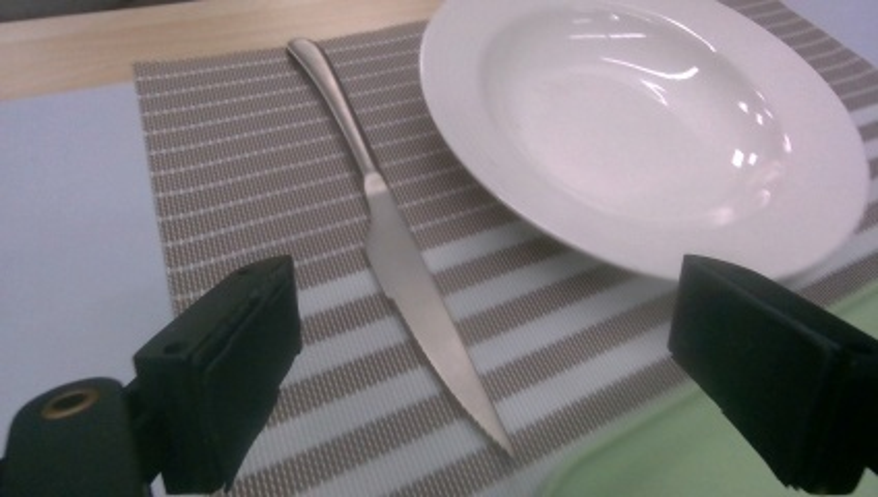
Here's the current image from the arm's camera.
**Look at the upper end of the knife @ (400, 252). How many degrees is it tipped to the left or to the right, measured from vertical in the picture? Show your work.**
Ends: upper (306, 35); lower (492, 464)
Result: left by 23 degrees

